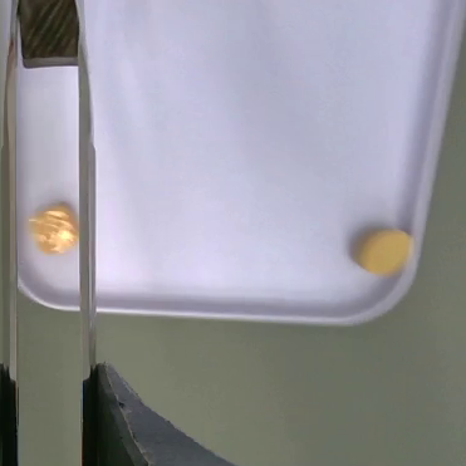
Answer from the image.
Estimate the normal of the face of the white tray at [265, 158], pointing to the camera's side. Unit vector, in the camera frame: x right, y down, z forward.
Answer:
[0.17, 0.09, -0.98]
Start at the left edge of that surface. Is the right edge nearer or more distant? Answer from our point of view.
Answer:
more distant
